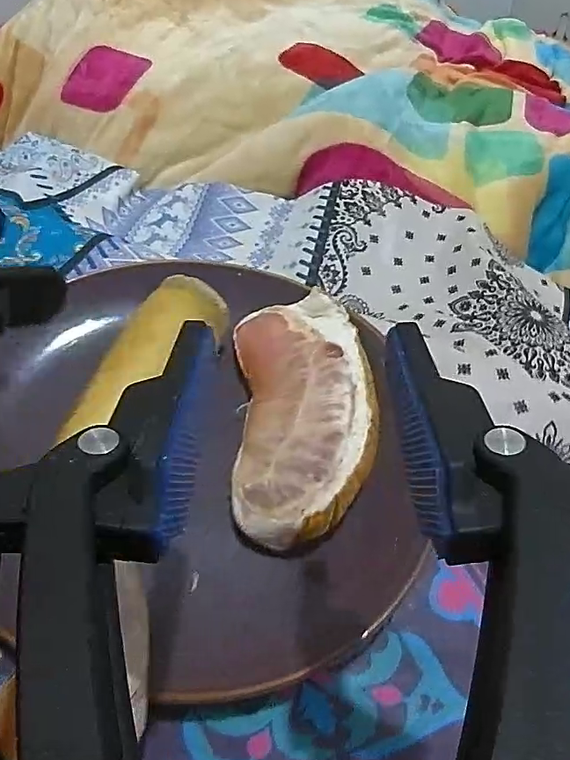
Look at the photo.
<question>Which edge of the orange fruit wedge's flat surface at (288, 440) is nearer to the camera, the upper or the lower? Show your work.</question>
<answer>Normal (right, down, forward): (-0.37, -0.57, -0.73)
Result: lower</answer>
